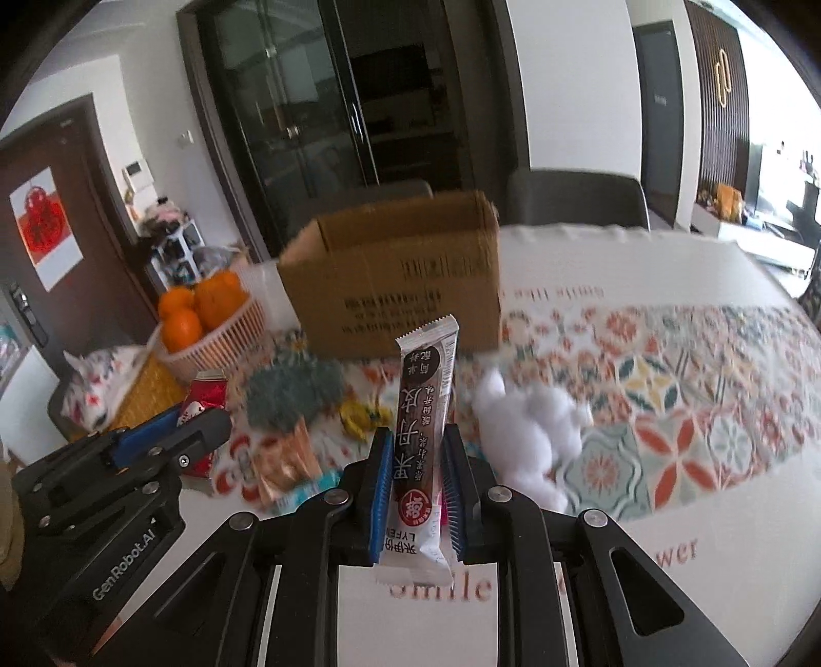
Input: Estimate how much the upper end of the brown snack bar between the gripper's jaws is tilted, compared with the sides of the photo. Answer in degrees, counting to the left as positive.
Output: -6
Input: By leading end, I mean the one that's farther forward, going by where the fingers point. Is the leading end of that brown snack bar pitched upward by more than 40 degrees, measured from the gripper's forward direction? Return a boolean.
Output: True
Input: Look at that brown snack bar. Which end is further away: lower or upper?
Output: Upper
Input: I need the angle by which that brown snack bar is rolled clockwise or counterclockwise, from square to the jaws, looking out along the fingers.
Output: CW by 8 degrees
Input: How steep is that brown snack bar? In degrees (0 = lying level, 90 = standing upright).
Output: 20 degrees
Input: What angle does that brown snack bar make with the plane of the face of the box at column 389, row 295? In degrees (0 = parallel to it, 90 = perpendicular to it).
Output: 70 degrees
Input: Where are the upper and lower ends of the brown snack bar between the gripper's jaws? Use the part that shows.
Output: column 432, row 313 and column 404, row 584
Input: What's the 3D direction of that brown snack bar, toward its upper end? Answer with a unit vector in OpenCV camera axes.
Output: (0.11, -0.88, 0.47)
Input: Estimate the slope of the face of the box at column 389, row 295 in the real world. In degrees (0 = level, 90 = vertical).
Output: 90 degrees
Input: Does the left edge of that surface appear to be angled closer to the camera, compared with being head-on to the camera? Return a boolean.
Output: False
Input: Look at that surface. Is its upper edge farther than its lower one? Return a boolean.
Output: False
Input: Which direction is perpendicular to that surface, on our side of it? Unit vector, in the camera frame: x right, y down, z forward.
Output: (-0.09, 0.66, -0.75)
